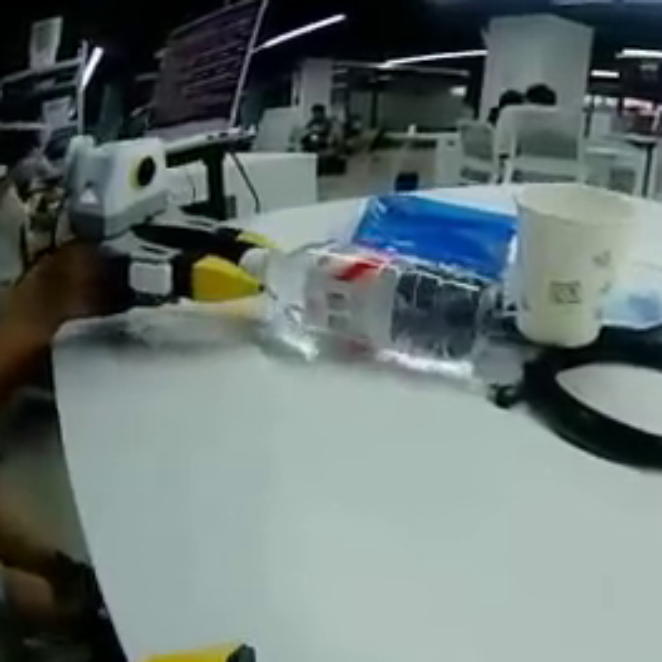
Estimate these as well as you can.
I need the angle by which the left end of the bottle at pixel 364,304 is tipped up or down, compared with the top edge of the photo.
13° up

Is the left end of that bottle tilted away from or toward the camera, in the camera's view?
Away

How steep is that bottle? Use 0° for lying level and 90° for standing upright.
3°

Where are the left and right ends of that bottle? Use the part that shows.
238,277 and 491,335

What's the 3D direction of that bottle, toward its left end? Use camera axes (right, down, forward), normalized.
[-0.83, -0.22, 0.52]

